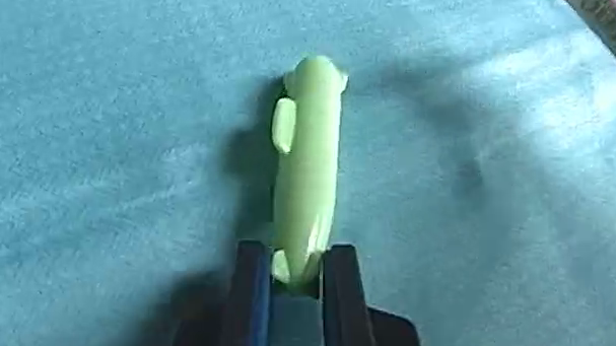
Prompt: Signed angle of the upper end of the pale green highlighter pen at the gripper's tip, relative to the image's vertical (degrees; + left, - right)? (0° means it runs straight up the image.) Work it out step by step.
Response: Ends: upper (312, 54); lower (297, 292)
Result: -4

